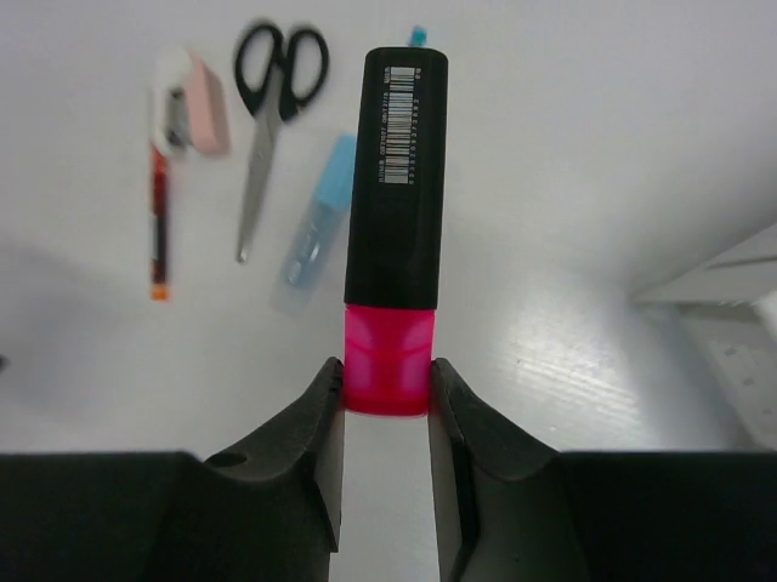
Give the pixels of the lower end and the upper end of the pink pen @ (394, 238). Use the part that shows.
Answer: (381, 414) and (408, 47)
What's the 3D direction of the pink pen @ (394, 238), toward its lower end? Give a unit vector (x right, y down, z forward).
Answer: x=-0.07, y=1.00, z=-0.04
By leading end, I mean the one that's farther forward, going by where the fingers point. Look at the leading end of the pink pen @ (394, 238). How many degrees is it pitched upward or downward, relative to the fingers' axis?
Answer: up by 40°
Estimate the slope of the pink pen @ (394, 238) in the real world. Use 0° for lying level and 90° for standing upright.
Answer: 2°
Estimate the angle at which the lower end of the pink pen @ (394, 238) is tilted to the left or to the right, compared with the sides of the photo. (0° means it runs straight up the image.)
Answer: left by 4°
